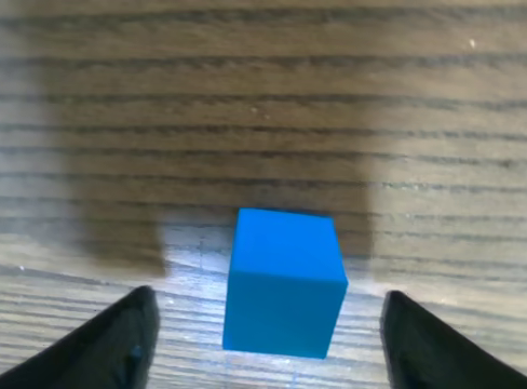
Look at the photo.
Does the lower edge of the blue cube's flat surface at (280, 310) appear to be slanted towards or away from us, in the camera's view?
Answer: away
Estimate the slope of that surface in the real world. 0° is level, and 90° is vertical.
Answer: 4 deg
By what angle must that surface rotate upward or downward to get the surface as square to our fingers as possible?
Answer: turn it down by 5 deg
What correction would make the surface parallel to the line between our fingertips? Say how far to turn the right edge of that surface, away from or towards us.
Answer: turn it towards us by 2 deg
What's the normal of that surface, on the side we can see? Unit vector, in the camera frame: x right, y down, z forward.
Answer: [0.00, 0.38, -0.92]
